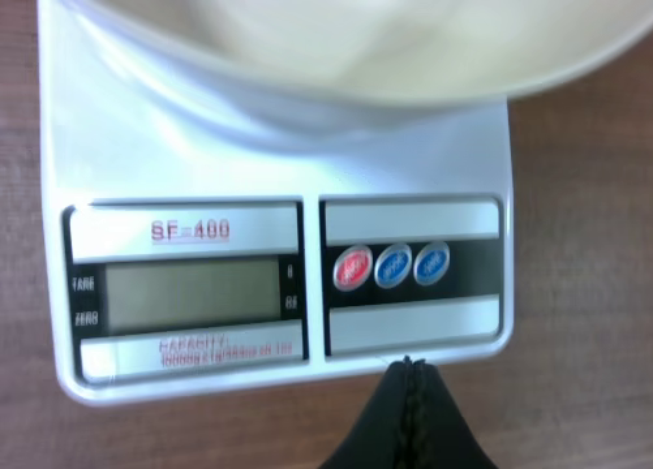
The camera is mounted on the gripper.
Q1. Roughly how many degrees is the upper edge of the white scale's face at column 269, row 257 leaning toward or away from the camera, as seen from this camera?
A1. Toward by 6°

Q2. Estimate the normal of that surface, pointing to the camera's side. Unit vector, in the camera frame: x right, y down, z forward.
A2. x=0.07, y=0.04, z=-1.00

